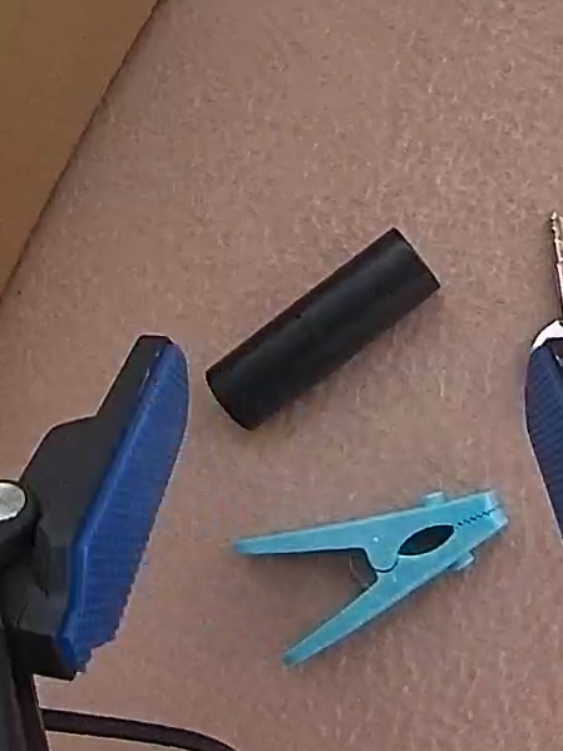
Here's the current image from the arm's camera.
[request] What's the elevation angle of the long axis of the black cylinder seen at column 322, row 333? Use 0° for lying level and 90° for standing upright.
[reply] 1°
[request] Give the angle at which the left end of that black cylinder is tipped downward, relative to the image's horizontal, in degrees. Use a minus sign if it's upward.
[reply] 39
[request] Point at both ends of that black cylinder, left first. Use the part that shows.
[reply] column 224, row 411 and column 419, row 254
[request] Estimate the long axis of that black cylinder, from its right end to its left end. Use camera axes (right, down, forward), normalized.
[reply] x=-0.76, y=0.61, z=0.21
